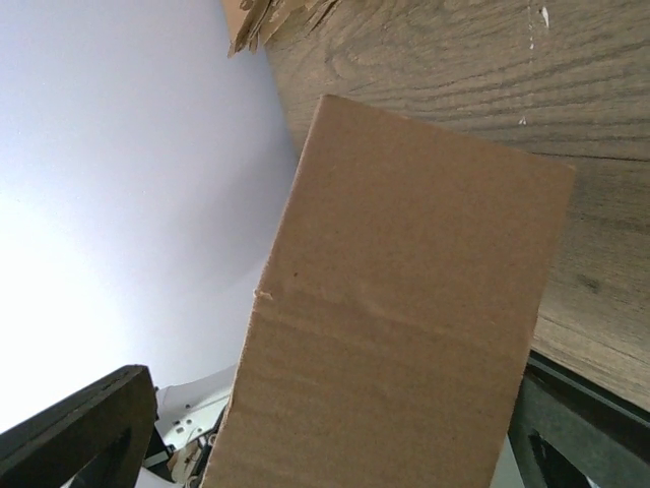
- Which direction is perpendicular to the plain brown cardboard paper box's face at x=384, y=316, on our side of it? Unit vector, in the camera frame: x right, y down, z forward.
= [-0.01, -0.01, -1.00]
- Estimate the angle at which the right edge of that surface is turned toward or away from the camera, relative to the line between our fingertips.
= 0 deg
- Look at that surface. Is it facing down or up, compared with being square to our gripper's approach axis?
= Up
